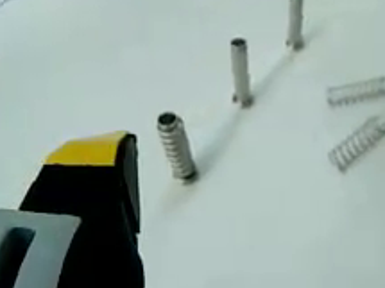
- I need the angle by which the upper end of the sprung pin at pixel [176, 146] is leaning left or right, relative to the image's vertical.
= Left by 17°
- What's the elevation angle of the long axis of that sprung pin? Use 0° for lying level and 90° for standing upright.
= 89°
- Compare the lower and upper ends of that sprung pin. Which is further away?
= Lower
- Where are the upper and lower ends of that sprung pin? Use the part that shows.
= [166, 111] and [188, 181]
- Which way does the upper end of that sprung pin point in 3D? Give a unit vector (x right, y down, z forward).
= x=-0.14, y=-0.60, z=-0.79
